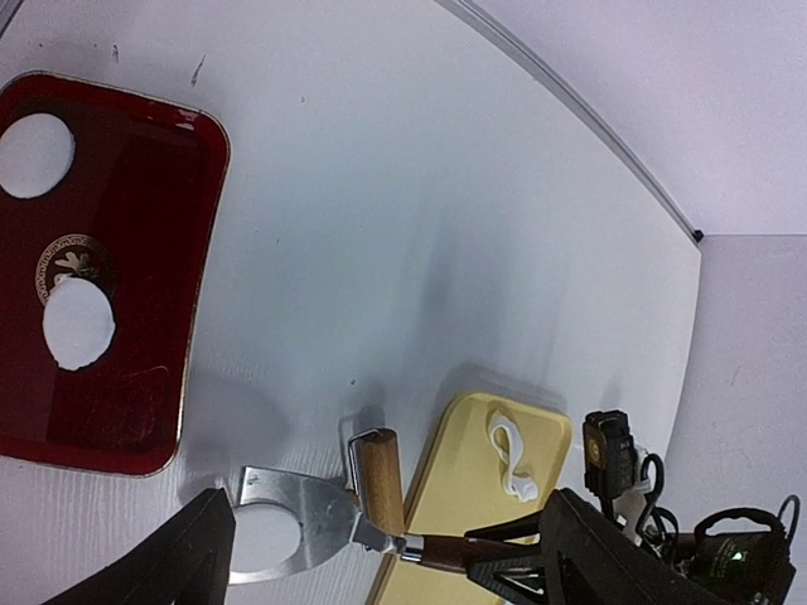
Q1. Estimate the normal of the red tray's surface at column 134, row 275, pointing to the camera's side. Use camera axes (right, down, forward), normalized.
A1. x=0.55, y=0.04, z=-0.83

